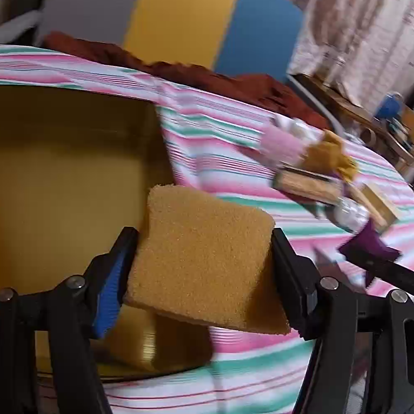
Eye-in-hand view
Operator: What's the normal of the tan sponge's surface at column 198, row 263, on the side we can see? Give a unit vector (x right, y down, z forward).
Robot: (0.13, -0.48, -0.87)
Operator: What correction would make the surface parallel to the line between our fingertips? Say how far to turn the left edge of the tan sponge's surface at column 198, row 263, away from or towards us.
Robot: turn it away from us by 6°
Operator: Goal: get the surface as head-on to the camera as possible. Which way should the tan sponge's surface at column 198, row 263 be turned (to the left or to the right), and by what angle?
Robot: turn it left by 6°
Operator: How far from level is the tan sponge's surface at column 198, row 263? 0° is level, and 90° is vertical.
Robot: 19°
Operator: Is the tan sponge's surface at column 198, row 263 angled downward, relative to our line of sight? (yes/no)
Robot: no
